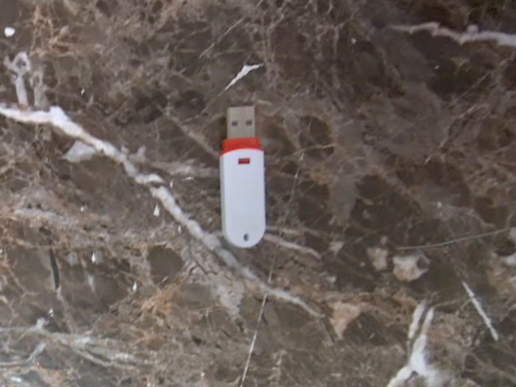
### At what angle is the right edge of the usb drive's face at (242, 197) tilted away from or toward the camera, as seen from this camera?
Away by 16°.

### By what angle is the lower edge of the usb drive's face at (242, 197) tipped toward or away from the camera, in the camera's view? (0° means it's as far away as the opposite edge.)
Toward by 4°.

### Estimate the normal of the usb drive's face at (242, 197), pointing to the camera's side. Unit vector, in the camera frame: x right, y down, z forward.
(0.31, -0.08, -0.95)

